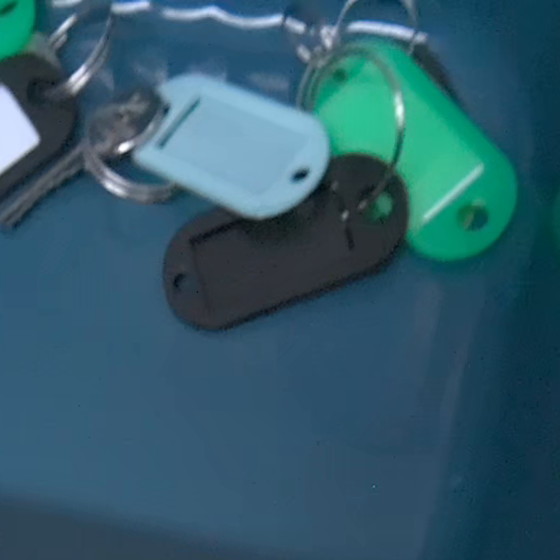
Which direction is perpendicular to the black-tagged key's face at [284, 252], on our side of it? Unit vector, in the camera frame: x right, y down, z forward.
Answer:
(-0.12, -0.44, -0.89)
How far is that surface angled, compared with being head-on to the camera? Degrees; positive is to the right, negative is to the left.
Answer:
-7
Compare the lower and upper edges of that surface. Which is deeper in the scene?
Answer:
Upper.
